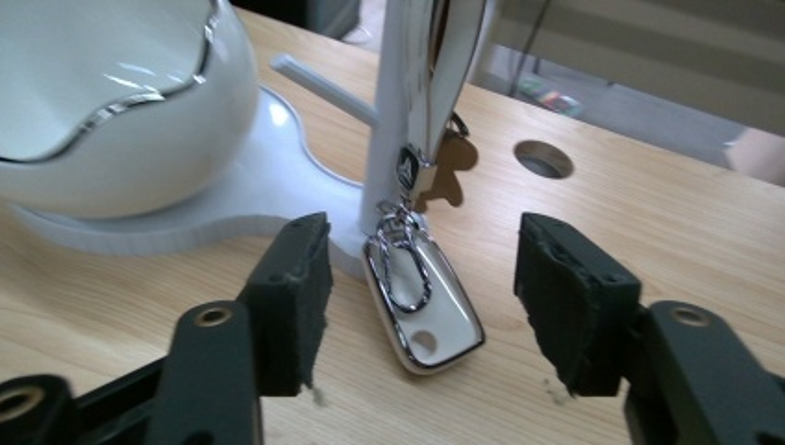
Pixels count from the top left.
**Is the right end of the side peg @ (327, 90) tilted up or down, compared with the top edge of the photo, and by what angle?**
down by 31 degrees

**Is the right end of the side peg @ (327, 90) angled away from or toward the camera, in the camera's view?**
away

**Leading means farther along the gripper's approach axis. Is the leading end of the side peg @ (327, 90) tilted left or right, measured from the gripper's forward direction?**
right

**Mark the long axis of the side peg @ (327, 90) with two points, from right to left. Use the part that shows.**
(378, 120) and (273, 58)

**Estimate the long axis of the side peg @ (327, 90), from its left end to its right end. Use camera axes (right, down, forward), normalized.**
[0.66, 0.23, 0.72]

